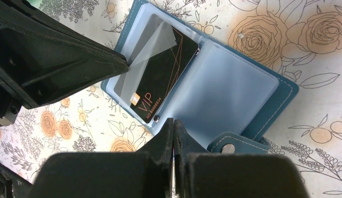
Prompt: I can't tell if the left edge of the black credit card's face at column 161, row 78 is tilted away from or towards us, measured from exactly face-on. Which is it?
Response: away

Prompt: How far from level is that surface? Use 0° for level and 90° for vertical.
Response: 3 deg

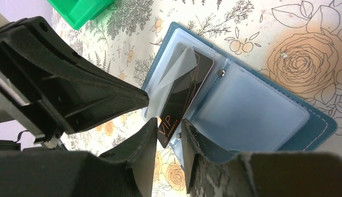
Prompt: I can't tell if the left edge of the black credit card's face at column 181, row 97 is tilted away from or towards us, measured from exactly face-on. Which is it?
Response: away

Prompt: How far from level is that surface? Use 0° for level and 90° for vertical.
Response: 4 deg

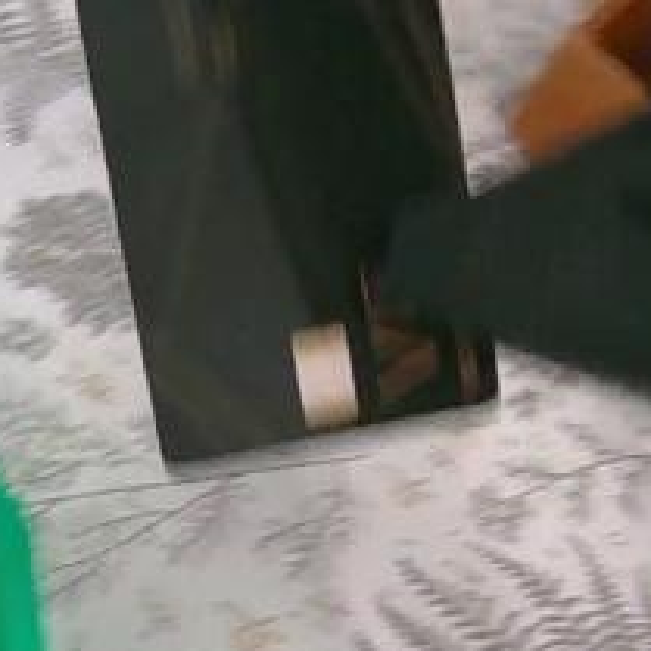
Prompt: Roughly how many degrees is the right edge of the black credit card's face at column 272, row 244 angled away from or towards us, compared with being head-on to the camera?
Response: 5 deg towards

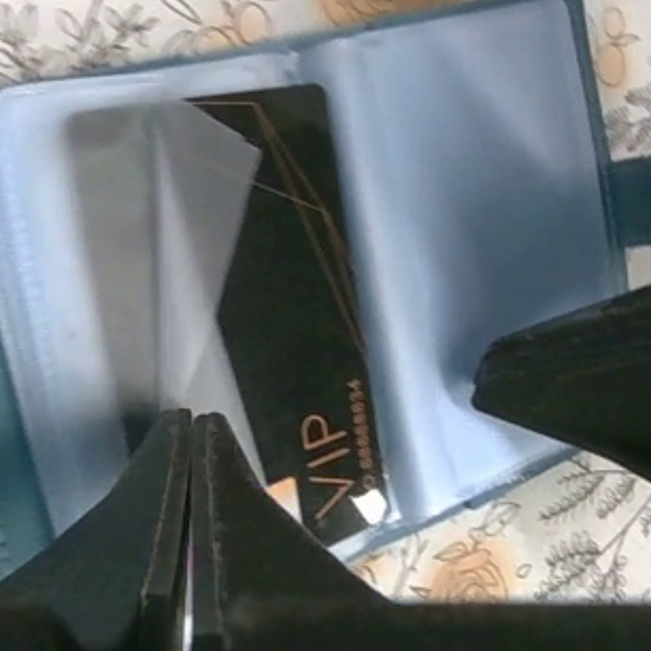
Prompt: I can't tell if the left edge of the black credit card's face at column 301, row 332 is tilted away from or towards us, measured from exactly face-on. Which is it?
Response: towards

